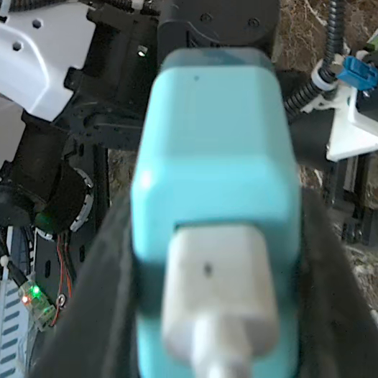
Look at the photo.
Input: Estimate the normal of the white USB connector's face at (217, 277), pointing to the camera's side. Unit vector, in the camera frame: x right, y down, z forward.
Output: [-0.05, -0.74, -0.67]
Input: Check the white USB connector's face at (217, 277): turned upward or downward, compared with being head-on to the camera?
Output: Upward
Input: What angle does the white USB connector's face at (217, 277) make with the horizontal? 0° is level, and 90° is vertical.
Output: 31 deg
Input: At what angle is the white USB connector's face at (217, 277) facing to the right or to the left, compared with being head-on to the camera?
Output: To the left by 2 deg
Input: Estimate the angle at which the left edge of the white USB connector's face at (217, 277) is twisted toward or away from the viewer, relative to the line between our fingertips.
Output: Away from the viewer by 1 deg
